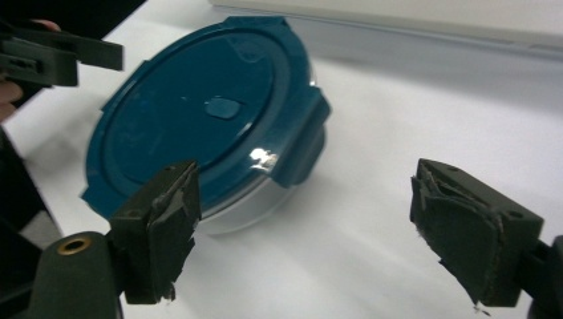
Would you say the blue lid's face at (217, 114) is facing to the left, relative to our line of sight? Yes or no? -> Yes
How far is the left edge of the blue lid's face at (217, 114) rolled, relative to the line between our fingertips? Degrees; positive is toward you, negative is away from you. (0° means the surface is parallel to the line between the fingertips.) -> -20
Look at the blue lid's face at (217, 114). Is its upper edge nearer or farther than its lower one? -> Farther
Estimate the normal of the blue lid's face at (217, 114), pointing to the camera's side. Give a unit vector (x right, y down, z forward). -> (-0.33, -0.48, -0.81)
